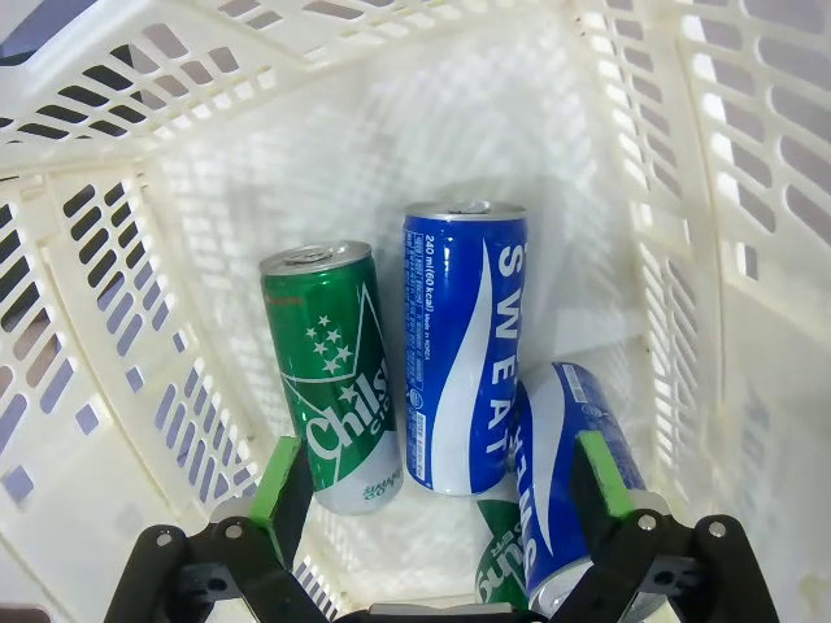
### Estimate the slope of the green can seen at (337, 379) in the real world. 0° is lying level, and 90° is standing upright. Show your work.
Ends: lower (369, 511); upper (311, 245)
Axis, upper to lower (right, down, forward): (0.13, 0.94, 0.30)
Up: (-0.09, 0.34, -0.94)
Result: 2°

